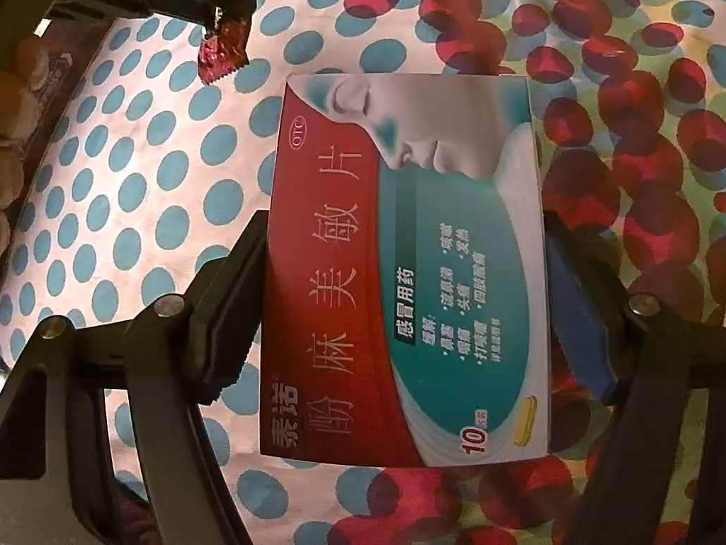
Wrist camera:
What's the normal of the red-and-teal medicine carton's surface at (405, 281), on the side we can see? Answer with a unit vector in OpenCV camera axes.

x=-0.08, y=-0.15, z=-0.99

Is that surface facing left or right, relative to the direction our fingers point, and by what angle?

right by 1 degree

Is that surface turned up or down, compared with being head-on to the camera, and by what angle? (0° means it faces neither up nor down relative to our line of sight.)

up by 7 degrees

